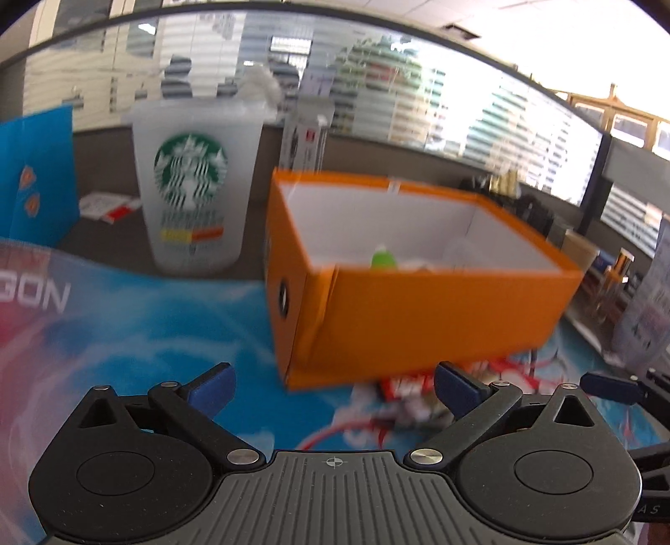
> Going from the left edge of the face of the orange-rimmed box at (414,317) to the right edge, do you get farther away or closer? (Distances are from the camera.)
Farther away
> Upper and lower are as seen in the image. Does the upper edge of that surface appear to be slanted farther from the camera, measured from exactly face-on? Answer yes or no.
No
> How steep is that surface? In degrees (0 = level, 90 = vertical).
89°
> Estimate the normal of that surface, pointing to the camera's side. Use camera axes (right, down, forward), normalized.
(0.24, 0.53, -0.81)
